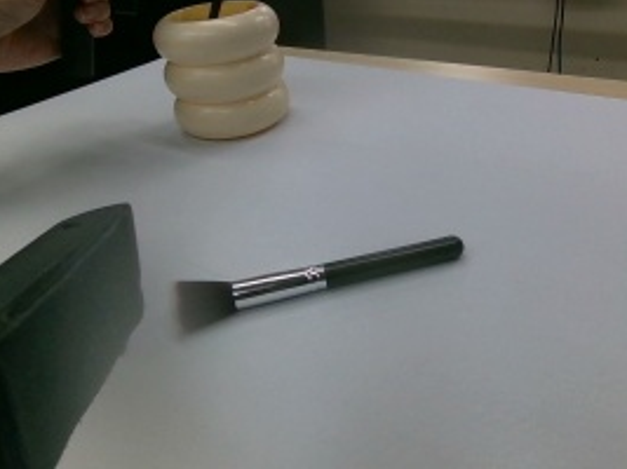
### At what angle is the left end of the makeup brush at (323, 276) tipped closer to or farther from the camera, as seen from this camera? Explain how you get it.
Ends: left (179, 307); right (462, 246)
Axis, right to left (right, down, forward): [-0.98, 0.20, -0.05]
Result: Closer by 3 degrees

